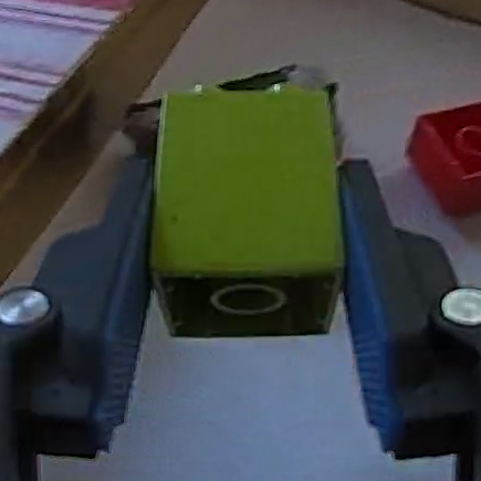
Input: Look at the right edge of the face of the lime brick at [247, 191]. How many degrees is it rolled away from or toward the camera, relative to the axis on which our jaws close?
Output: toward the camera by 1°
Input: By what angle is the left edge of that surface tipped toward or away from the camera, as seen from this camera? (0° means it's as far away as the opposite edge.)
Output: 0°
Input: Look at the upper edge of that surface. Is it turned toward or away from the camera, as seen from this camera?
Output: away from the camera
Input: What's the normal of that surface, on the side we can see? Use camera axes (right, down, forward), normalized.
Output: x=-0.01, y=-0.46, z=-0.89
